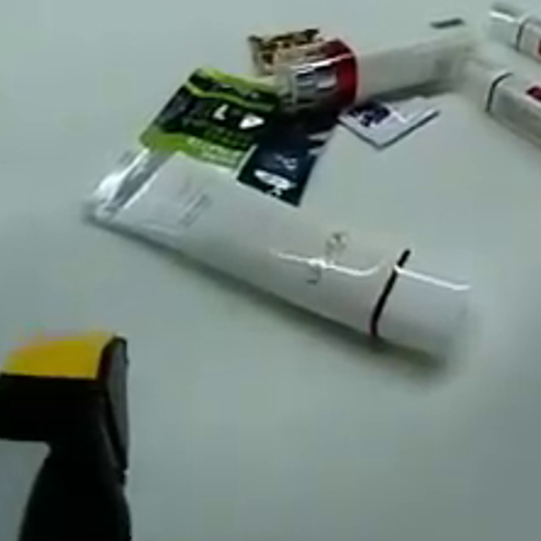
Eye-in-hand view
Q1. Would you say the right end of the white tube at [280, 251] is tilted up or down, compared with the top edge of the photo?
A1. Down.

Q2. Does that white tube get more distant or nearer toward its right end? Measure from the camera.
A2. Nearer.

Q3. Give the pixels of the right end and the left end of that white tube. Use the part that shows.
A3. [461, 325] and [107, 161]

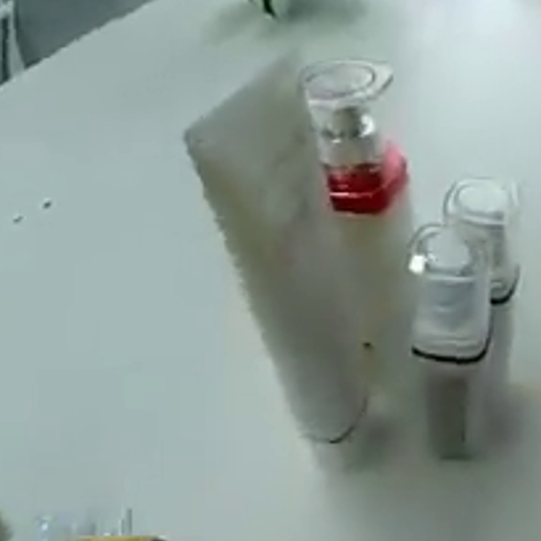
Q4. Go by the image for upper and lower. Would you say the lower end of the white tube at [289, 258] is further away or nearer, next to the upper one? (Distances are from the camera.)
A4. Further away.

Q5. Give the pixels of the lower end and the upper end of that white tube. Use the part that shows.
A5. [350, 438] and [235, 77]

